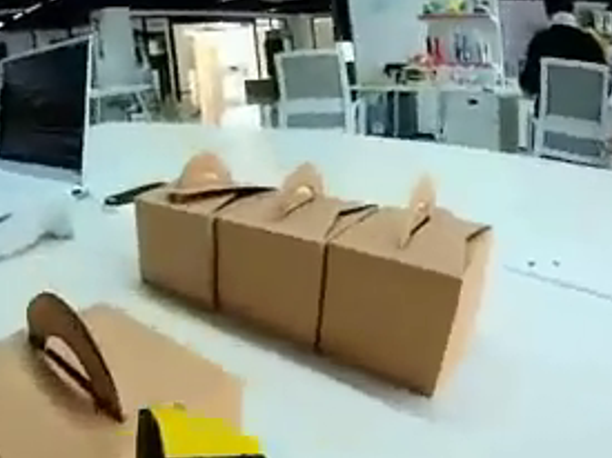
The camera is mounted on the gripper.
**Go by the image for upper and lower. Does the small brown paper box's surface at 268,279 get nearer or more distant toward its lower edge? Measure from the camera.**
more distant

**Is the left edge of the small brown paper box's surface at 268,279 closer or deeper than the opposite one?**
deeper

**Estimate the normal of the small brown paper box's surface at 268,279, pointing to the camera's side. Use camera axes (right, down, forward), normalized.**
[-0.51, 0.29, -0.81]

